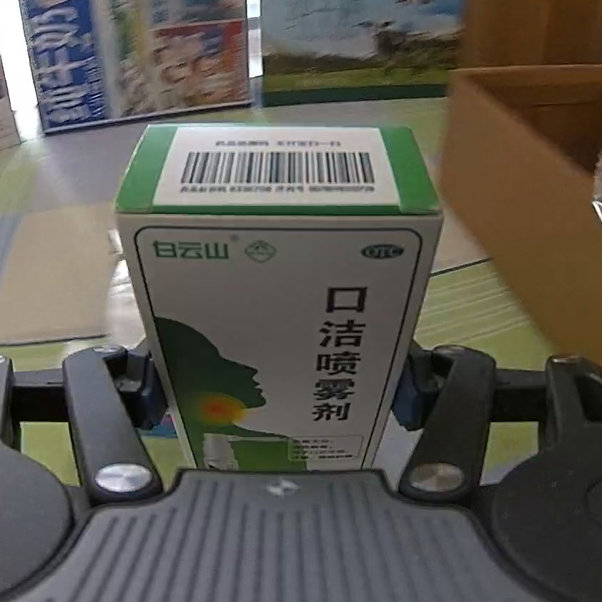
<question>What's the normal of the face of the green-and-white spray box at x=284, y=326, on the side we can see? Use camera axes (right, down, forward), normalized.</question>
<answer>x=0.02, y=0.71, z=-0.70</answer>
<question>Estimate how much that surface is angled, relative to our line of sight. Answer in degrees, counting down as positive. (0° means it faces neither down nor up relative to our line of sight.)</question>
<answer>48</answer>
